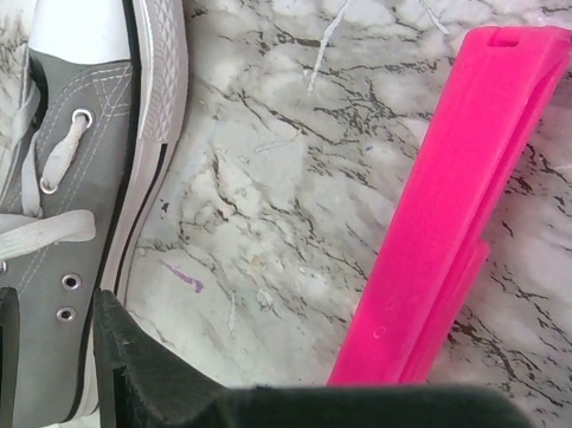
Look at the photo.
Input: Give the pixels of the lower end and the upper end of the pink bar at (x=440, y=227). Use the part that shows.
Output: (x=368, y=401) and (x=523, y=25)
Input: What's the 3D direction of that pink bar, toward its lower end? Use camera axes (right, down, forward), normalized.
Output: [-0.25, 0.94, 0.24]
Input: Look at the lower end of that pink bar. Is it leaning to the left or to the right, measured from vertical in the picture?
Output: left
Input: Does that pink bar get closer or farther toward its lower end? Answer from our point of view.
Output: farther
